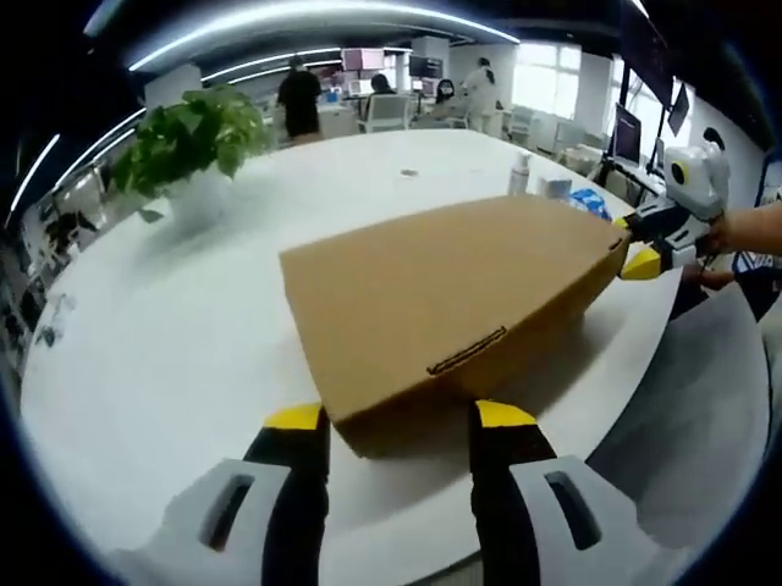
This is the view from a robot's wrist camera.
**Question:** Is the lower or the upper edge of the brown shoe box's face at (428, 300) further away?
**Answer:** The upper edge.

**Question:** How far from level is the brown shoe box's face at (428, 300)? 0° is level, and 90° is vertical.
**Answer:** 10°.

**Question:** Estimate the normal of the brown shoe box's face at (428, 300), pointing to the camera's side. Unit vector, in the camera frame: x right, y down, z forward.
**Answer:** [-0.12, -0.79, -0.60]

